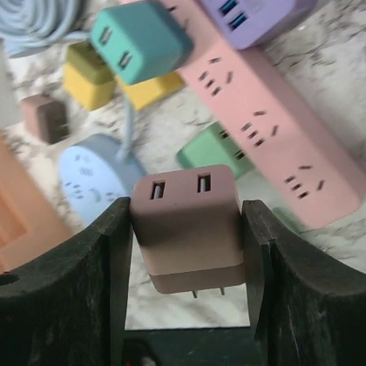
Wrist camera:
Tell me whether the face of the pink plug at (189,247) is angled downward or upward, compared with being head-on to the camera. Downward
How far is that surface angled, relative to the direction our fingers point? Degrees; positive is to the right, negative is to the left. 1
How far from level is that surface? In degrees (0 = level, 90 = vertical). 36 deg
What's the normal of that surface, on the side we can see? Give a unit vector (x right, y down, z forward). [-0.03, 0.58, -0.81]
